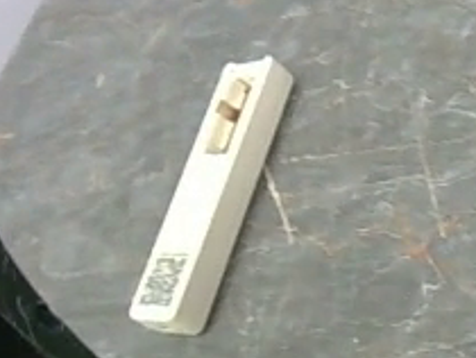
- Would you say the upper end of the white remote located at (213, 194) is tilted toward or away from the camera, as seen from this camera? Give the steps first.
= Ends: upper (265, 55); lower (162, 332)
Axis, lower to upper (right, down, forward): x=0.32, y=-0.85, z=0.43
Result: away
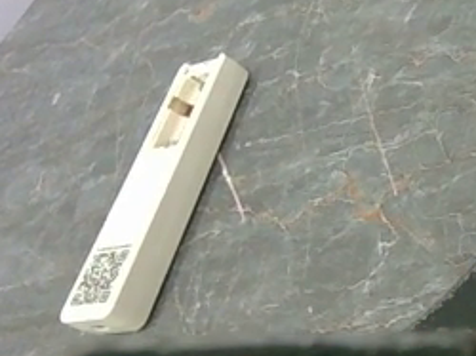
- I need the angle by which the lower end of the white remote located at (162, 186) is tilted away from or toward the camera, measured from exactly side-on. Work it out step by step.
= Ends: lower (97, 333); upper (220, 54)
Axis, upper to lower (right, down, forward): x=-0.27, y=0.84, z=-0.47
Result: toward by 27°
